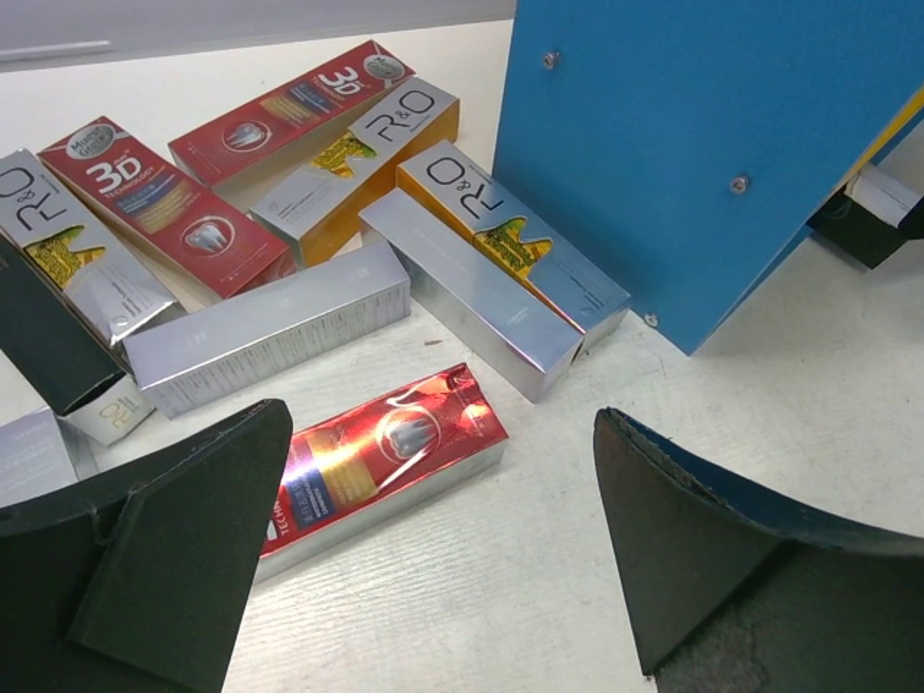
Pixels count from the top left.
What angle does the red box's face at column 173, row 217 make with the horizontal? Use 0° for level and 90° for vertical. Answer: 1°
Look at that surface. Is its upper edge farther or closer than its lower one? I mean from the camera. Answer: Farther
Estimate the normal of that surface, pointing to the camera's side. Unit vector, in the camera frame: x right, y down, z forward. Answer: [0.05, -0.50, -0.87]
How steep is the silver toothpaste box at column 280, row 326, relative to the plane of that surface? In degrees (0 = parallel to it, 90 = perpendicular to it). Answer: 0°
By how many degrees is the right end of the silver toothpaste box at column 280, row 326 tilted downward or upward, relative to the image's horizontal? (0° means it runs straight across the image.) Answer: Upward by 24°
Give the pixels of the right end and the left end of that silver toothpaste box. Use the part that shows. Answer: column 405, row 271 and column 140, row 387
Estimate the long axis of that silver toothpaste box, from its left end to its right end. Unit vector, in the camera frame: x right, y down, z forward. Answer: [0.86, -0.42, 0.30]
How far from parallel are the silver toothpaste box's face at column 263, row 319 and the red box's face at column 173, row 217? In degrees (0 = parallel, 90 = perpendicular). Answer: 2°
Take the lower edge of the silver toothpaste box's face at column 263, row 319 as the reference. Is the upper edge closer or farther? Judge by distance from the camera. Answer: Farther
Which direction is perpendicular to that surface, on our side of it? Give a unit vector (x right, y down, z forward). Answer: [0.08, -0.48, -0.88]
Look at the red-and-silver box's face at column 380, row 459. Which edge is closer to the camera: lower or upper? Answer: The lower edge
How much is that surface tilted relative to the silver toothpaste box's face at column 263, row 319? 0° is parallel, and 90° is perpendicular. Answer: 1°
